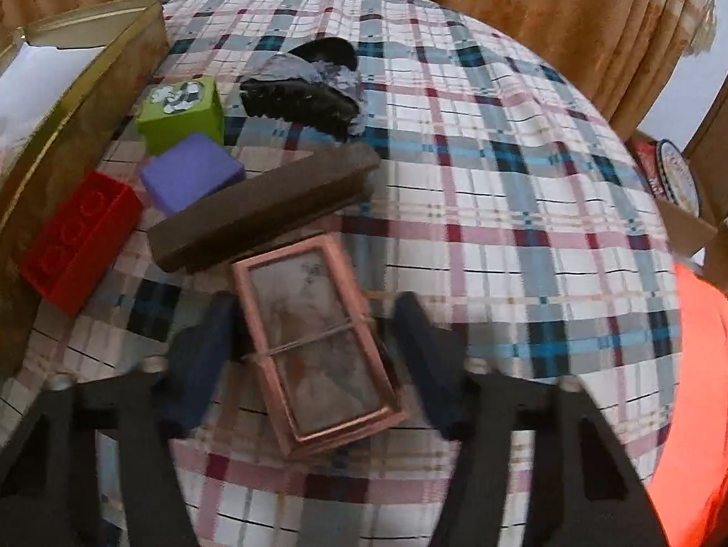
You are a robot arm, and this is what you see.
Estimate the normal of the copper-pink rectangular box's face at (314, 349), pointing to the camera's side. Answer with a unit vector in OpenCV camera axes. x=0.10, y=-0.36, z=-0.93
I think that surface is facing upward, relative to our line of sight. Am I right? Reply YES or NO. YES
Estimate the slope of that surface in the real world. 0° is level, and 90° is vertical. 4 deg
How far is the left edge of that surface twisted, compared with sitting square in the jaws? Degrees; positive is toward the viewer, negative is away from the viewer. -2
